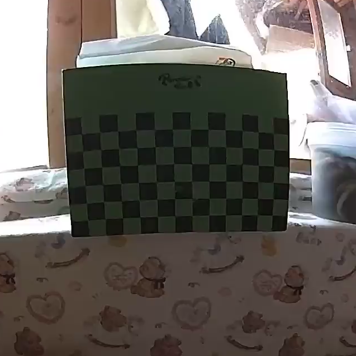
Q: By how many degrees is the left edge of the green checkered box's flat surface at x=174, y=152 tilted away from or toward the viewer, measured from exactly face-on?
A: 7 degrees toward
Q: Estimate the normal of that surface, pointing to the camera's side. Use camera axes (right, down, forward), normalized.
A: x=0.13, y=0.07, z=-0.99
